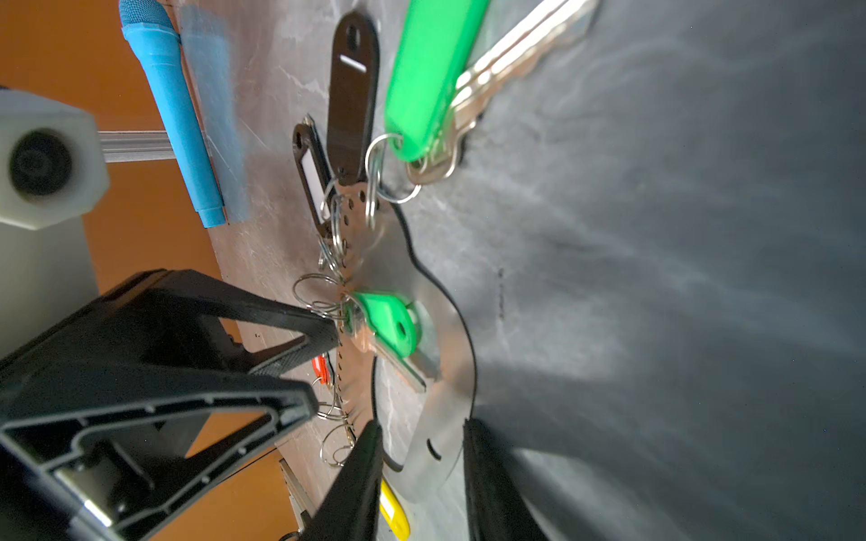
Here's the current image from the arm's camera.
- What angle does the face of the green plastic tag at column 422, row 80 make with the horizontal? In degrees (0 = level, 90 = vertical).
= 2 degrees
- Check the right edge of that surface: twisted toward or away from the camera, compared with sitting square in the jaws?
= toward
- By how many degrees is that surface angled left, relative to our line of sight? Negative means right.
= 49
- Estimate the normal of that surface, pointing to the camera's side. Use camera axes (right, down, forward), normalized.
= (-0.73, 0.23, -0.64)
